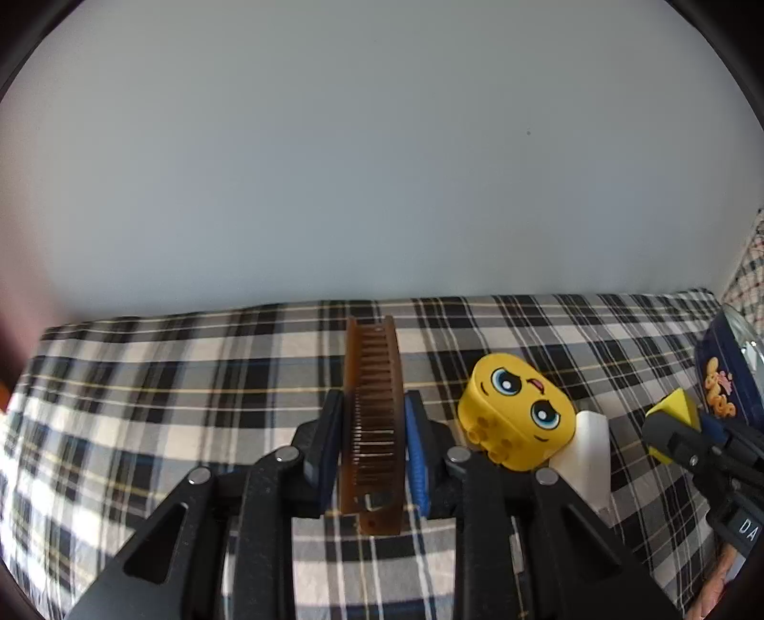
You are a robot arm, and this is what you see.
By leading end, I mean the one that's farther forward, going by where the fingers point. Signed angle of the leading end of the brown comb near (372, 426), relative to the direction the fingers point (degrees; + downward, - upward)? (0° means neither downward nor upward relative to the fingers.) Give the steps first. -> Ends: upper (375, 316); lower (369, 535)
Axis, lower to upper (right, down, forward): (0.00, -0.76, 0.65)
Fingers: (-0.04, -0.21, 0.98)
Result: -37
